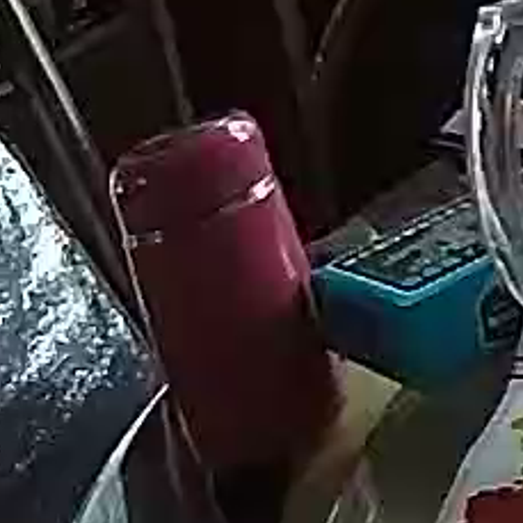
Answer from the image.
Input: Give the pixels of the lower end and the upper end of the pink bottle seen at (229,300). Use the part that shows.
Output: (285,471) and (182,126)
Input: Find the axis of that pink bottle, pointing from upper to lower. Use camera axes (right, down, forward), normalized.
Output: [0.32, 0.94, 0.14]
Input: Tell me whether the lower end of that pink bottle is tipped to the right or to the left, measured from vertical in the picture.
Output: Right
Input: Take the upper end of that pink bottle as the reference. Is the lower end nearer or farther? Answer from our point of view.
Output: Farther
